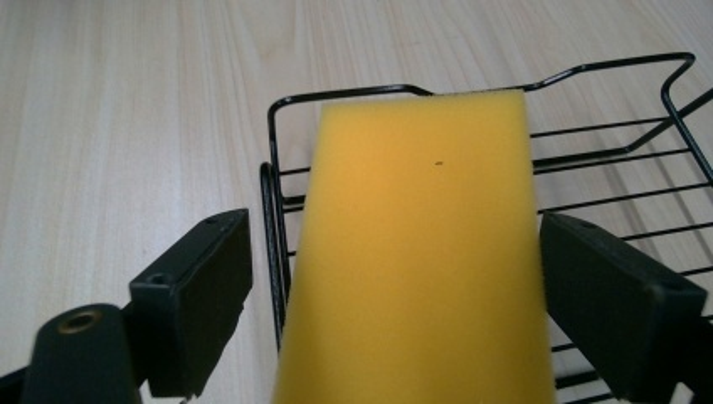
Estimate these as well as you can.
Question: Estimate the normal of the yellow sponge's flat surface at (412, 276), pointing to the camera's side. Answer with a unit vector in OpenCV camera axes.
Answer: (-0.01, -0.43, -0.90)

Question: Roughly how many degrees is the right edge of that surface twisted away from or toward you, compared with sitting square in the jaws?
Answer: 1° toward.

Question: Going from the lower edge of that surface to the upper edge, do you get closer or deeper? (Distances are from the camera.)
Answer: Deeper.

